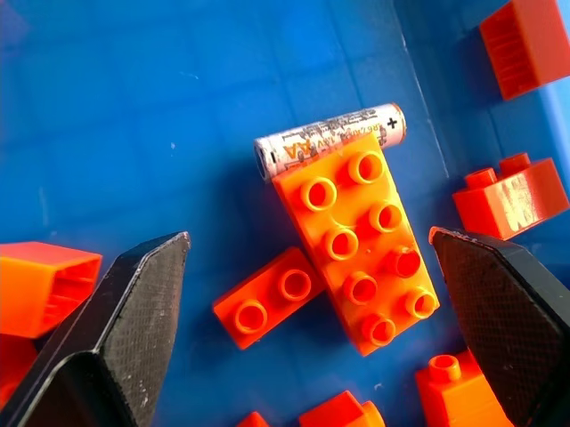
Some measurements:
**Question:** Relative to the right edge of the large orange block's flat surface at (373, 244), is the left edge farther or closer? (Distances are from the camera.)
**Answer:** Closer

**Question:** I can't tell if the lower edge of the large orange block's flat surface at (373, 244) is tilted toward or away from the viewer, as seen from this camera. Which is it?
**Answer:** Away

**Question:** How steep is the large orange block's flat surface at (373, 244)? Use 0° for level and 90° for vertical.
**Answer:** 8 deg

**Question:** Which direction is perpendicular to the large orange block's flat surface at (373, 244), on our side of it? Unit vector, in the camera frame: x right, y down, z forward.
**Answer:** (0.20, 0.08, -0.98)

